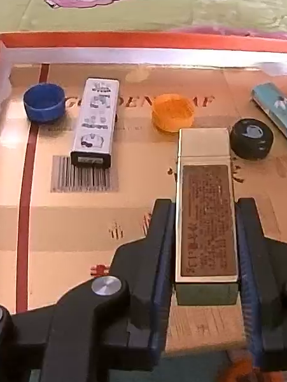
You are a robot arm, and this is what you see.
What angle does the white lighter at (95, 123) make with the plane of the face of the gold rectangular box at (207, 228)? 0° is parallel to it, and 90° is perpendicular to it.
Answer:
3°
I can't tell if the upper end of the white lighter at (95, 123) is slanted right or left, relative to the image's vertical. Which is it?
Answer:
right
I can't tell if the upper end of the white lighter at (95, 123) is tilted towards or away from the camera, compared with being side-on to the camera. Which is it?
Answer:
away
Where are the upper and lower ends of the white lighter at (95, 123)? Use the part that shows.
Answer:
(104, 77) and (87, 170)
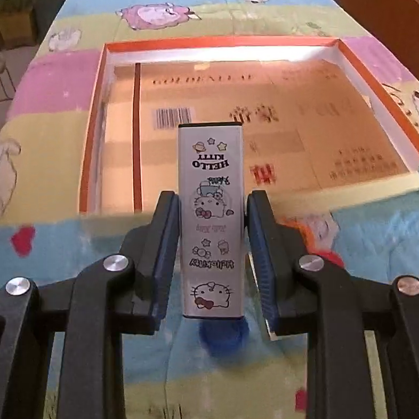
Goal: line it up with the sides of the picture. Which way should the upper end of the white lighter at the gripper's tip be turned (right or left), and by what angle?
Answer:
turn it 2° right
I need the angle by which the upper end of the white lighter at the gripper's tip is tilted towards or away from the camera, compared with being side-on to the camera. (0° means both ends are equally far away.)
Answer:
2° towards
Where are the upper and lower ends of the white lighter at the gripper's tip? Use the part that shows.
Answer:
(210, 122) and (216, 318)
